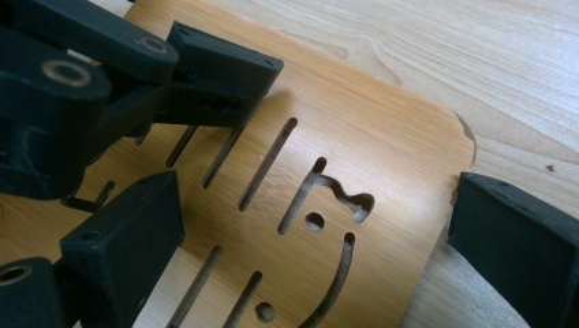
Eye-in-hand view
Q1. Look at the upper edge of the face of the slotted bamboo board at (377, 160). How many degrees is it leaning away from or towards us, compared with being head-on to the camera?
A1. 16° away

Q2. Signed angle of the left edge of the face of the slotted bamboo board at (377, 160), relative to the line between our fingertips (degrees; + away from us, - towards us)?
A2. 6

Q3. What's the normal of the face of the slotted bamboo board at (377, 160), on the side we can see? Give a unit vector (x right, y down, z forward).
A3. (-0.10, -0.25, -0.96)

